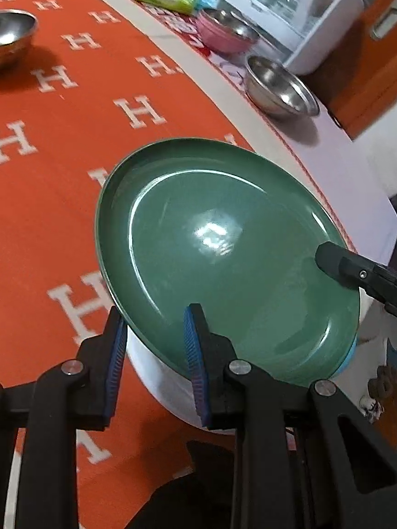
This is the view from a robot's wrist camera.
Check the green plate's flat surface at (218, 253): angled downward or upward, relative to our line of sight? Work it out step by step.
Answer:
Normal (right, down, forward): [0.43, -0.29, -0.86]
Result: Up.
